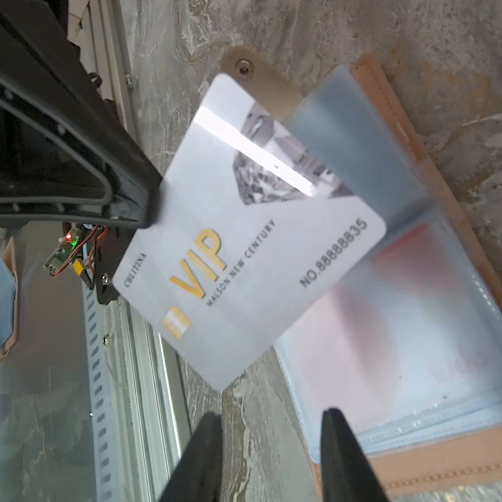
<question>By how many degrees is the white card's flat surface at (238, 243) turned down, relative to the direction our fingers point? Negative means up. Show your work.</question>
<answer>Normal (right, down, forward): (-0.39, 0.43, -0.82)
Fingers: (0.06, -0.52, 0.85)
Result: -4</answer>
